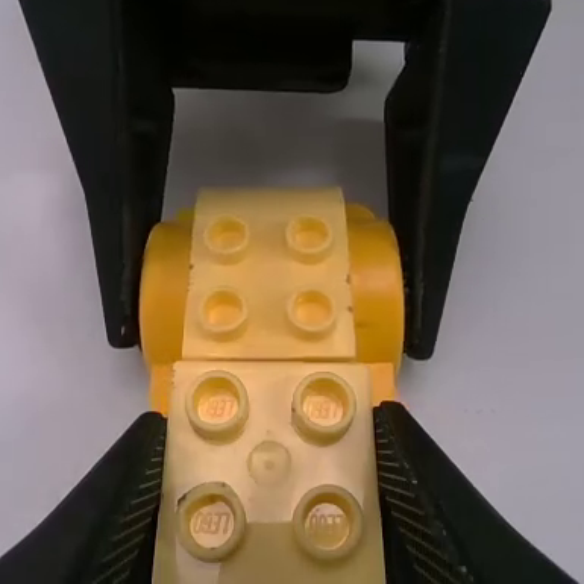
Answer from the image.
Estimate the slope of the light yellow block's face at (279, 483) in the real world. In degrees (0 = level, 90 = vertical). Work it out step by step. Normal (right, down, forward): x=0.04, y=-0.46, z=-0.89
Up: x=0.00, y=-0.44, z=-0.90
Result: 3 degrees.
